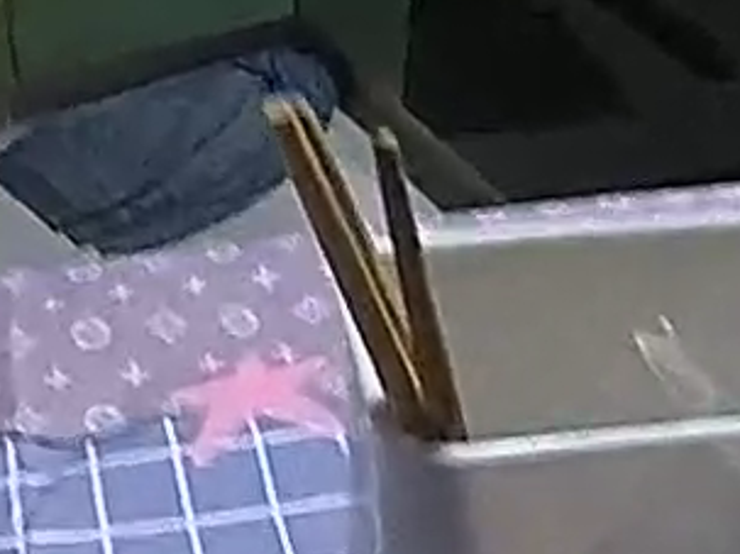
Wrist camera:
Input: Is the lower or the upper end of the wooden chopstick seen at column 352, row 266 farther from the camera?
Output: The lower end.
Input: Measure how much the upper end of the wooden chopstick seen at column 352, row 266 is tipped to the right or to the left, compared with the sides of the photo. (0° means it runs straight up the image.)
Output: 22 deg to the left.
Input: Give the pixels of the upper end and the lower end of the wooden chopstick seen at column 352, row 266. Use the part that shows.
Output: column 282, row 95 and column 422, row 437
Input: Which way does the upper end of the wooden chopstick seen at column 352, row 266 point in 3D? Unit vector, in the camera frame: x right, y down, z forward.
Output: x=-0.27, y=-0.67, z=-0.69
